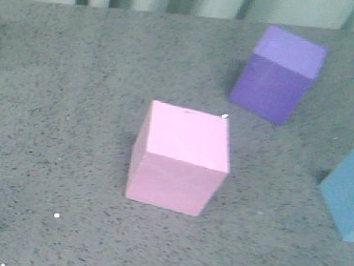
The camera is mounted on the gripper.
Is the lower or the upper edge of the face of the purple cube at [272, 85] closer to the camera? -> the upper edge
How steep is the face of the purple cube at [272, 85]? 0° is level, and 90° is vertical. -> 90 degrees
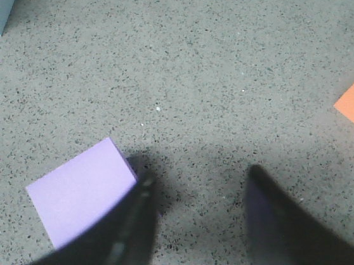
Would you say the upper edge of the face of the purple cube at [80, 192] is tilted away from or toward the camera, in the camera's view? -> away from the camera
